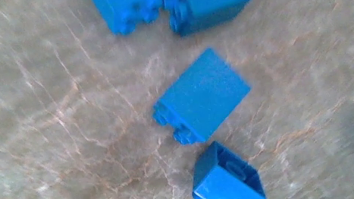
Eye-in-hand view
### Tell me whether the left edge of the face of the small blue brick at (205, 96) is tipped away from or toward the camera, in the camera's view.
Toward.

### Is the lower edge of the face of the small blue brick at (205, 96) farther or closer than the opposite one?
Closer.

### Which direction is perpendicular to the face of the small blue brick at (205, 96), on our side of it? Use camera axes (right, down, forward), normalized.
(0.20, -0.17, -0.97)

